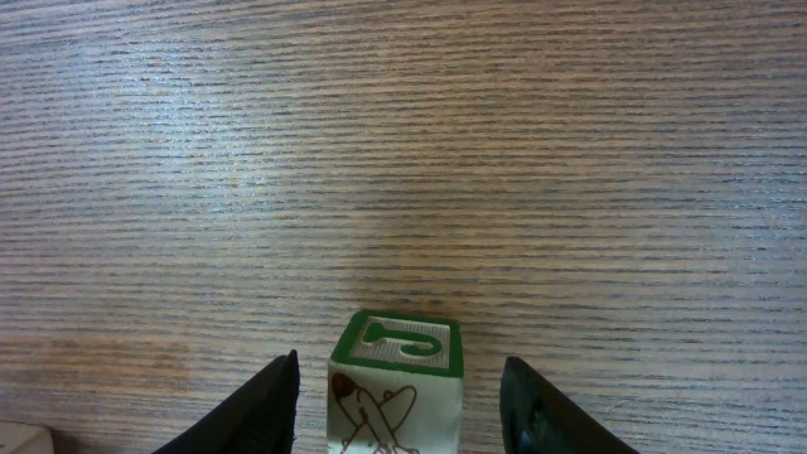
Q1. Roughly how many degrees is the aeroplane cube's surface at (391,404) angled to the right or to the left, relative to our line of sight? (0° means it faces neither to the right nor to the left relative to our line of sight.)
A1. To the left by 6°

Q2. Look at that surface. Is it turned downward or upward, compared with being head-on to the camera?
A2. Downward

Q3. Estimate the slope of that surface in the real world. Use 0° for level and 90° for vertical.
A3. 4°

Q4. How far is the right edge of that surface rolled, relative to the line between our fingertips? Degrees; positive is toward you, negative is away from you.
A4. 4

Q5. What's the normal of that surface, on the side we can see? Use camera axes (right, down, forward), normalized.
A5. (-0.06, 0.14, -0.99)

